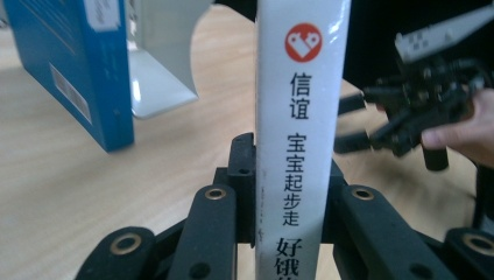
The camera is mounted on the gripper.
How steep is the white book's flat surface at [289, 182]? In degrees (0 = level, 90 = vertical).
64 degrees.
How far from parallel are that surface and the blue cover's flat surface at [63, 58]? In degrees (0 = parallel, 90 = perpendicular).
38 degrees.
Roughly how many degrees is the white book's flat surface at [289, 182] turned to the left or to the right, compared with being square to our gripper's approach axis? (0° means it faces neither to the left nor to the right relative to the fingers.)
Left by 3 degrees.
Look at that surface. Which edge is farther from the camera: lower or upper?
Lower.
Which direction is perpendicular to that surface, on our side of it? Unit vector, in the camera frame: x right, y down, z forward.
x=-0.05, y=0.30, z=-0.95
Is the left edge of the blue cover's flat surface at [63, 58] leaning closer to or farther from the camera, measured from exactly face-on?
Farther.
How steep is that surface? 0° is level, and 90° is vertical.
89 degrees.
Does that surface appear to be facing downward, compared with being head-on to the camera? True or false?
True.
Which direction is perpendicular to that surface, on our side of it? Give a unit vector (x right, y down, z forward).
x=-0.62, y=0.42, z=-0.67
